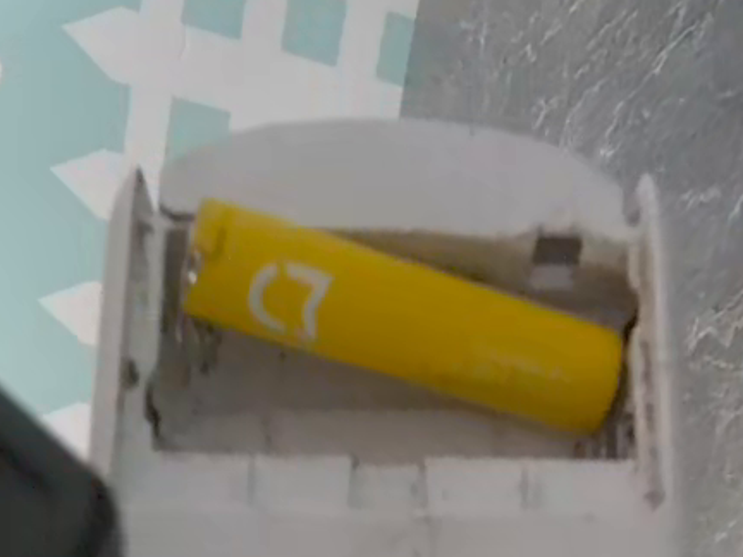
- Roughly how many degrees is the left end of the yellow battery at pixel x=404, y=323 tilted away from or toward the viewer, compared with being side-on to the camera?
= 4 degrees away
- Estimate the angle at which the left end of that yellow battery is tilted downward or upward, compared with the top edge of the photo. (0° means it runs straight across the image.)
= 19 degrees up
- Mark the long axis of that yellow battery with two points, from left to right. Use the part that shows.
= x=187, y=247 and x=615, y=396
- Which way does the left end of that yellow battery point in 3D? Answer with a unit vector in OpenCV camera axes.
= x=-0.95, y=-0.29, z=0.10
